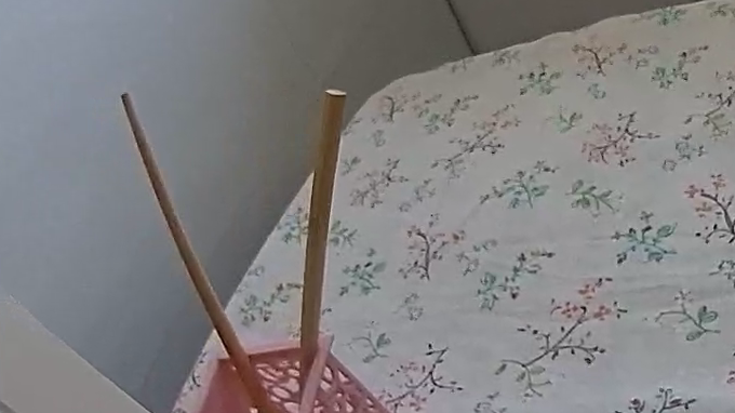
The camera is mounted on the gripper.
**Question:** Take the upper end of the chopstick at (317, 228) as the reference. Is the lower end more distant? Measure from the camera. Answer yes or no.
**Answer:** yes

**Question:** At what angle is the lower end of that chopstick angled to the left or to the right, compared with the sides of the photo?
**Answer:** 6° left

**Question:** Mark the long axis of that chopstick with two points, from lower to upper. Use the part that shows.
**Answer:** (308, 367) and (336, 90)

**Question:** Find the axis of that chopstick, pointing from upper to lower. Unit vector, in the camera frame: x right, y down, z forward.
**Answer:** x=-0.12, y=0.93, z=0.34

